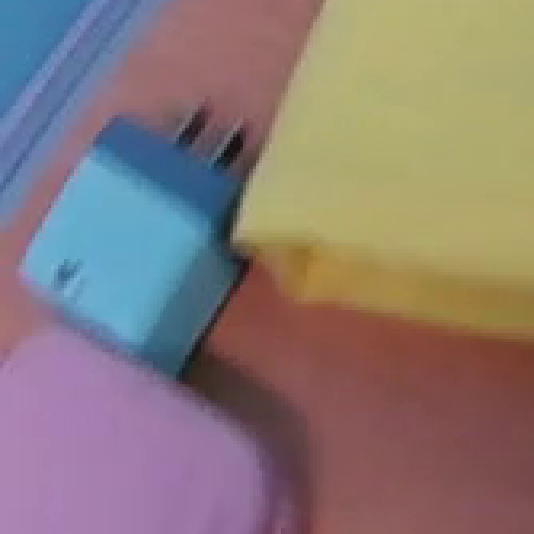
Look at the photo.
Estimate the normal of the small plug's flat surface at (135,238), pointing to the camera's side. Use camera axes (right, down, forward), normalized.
(-0.27, -0.57, -0.78)
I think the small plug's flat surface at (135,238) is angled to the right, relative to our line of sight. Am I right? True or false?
False.
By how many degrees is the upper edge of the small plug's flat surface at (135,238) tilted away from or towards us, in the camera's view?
39 degrees away from us.
